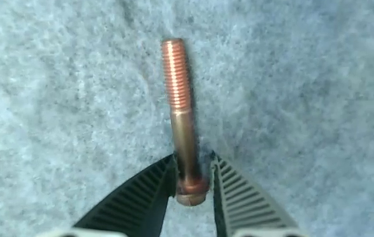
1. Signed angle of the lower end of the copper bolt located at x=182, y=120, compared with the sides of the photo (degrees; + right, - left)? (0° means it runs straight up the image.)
8
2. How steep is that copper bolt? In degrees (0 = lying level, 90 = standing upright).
9 degrees
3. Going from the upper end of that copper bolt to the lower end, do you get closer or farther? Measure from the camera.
farther
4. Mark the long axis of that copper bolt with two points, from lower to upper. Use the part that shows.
x=194, y=205 and x=171, y=39
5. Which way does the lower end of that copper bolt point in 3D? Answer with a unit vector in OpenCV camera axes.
(0.12, 0.93, 0.35)
